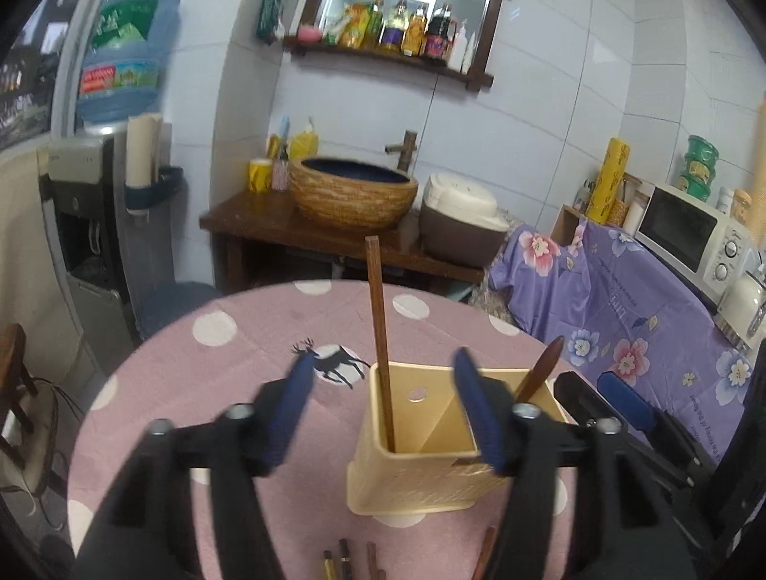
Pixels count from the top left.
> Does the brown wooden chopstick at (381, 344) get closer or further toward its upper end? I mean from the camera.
closer
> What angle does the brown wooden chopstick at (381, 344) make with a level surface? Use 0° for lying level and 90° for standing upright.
65 degrees
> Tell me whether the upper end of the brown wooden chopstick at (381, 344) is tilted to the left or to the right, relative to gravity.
left
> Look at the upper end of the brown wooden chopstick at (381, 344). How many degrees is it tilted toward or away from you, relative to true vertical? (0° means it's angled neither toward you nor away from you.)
16 degrees away
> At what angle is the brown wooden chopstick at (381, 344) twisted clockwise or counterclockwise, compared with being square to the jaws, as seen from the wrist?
5 degrees CCW
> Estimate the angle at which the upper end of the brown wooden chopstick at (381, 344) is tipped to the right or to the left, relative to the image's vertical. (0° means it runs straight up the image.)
5 degrees left
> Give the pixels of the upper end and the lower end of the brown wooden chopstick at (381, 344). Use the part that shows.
(371, 235) and (391, 452)
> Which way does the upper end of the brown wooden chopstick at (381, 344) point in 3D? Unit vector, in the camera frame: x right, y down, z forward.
(-0.08, -0.97, -0.23)
